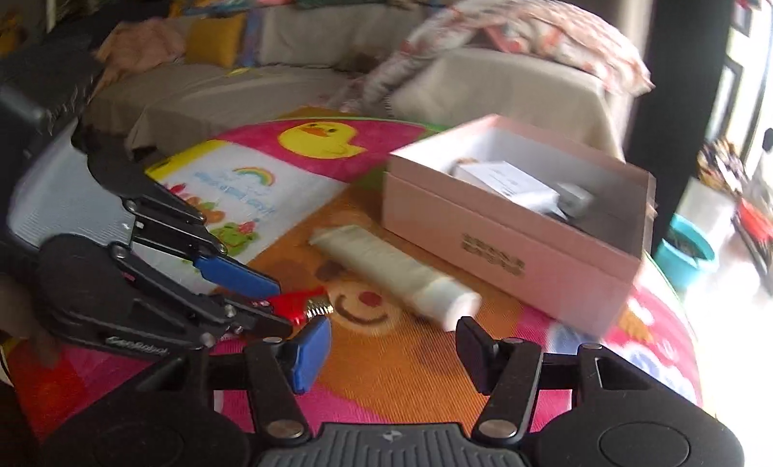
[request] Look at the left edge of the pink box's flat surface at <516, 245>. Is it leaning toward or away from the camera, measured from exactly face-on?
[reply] away
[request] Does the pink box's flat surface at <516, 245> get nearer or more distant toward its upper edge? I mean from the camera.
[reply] nearer
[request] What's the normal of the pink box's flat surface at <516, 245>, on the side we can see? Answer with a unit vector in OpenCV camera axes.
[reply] [-0.63, 0.38, -0.68]
